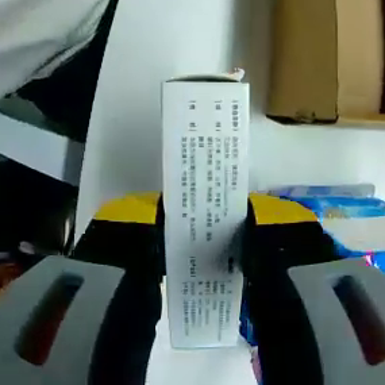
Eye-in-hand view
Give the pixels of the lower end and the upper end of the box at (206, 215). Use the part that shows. (203, 349) and (206, 76)
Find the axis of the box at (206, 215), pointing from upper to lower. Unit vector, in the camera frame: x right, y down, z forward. x=0.00, y=0.96, z=0.29
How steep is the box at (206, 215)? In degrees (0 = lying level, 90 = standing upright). 1 degree
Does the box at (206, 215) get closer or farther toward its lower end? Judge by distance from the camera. farther
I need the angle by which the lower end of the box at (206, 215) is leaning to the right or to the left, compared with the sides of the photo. 1 degree to the left
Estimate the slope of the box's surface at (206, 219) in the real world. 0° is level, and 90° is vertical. 11 degrees
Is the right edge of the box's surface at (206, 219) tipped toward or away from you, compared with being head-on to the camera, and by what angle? 0 degrees
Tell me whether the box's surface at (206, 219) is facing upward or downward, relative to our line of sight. downward
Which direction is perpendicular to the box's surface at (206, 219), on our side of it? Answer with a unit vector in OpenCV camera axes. x=-0.05, y=0.28, z=-0.96
